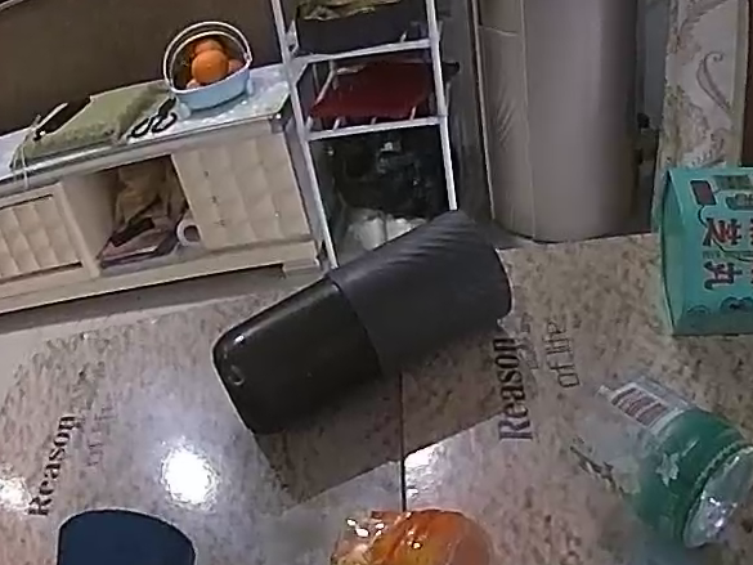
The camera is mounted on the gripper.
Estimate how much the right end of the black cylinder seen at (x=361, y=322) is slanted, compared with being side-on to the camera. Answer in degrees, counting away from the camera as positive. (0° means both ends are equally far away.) 8
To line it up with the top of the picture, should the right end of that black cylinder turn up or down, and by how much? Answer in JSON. {"turn": "down", "degrees": 29}
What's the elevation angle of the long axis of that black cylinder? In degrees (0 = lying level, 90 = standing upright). 5 degrees
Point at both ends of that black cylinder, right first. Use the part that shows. (x=495, y=250) and (x=230, y=400)
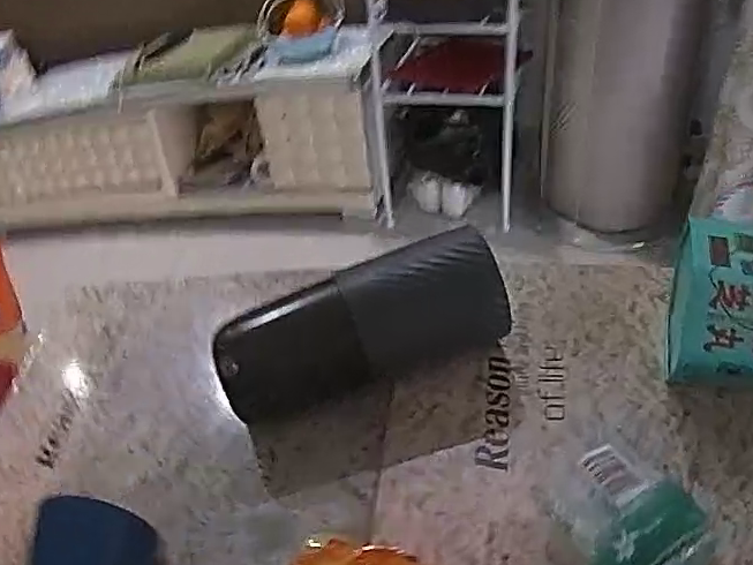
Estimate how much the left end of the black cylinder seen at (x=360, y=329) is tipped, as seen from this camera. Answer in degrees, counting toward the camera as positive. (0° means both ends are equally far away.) 1
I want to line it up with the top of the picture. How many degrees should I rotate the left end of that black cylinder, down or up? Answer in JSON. {"turn": "up", "degrees": 21}
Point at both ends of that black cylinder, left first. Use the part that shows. (x=221, y=385) and (x=502, y=279)
